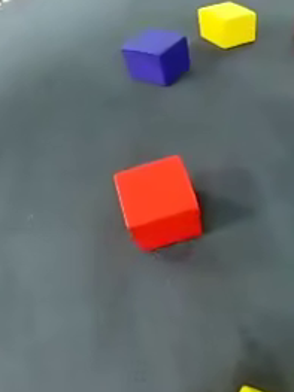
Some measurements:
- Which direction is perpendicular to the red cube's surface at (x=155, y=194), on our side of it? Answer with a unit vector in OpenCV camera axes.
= x=-0.21, y=-0.49, z=-0.85
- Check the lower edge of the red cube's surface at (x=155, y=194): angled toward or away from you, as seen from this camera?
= toward
